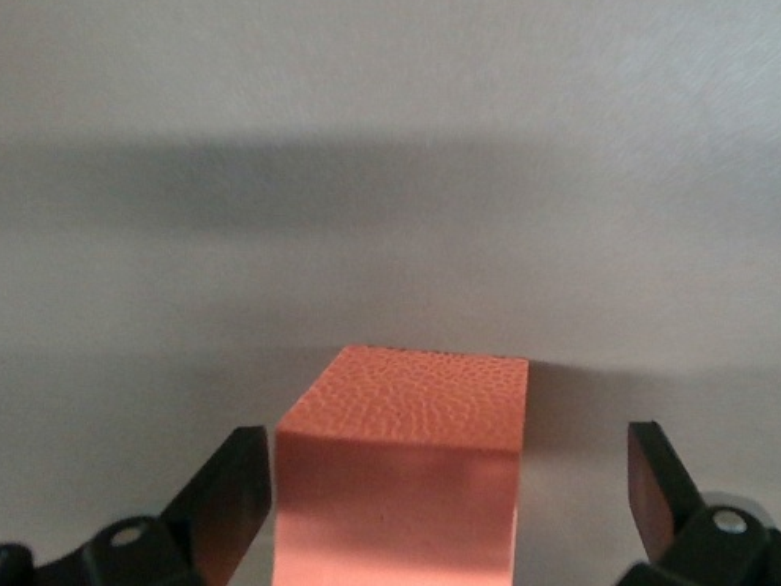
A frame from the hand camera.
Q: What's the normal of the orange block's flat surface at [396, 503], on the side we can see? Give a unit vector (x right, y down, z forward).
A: [-0.23, 0.21, -0.95]
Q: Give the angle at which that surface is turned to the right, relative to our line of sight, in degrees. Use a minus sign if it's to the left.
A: -13
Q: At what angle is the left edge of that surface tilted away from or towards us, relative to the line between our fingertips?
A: 4 deg away from us
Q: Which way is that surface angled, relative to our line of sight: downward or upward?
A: downward
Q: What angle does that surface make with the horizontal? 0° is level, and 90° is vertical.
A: 3 deg
